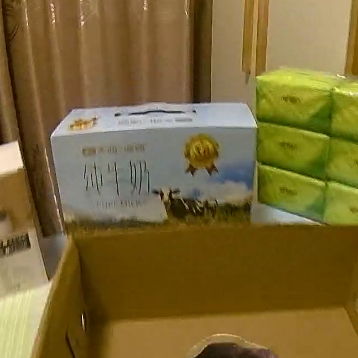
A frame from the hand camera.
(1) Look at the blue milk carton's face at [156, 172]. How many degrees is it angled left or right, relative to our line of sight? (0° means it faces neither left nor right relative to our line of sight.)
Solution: 3 deg left
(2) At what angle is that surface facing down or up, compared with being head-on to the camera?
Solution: 22 deg down
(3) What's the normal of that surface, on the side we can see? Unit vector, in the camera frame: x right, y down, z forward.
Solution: x=-0.01, y=0.38, z=-0.92
